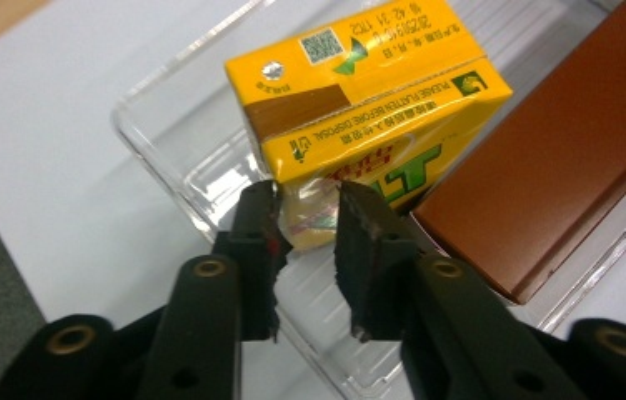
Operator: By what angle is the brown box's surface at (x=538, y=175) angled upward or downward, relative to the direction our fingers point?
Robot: Up by 37°.
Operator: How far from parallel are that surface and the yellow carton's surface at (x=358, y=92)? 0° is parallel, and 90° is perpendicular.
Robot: 4°.
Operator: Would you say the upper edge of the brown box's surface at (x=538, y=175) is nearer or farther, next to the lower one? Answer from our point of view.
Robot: Farther.
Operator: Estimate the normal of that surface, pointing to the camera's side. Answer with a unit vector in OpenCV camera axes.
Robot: [-0.02, -0.32, -0.95]
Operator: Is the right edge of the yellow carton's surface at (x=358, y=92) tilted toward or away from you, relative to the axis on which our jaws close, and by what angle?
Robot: Toward by 4°.
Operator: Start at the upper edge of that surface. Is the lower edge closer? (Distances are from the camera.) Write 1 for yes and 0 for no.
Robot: 1
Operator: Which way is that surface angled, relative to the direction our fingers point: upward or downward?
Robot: Up.
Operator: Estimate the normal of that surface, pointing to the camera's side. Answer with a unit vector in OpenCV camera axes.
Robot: [0.04, -0.28, -0.96]
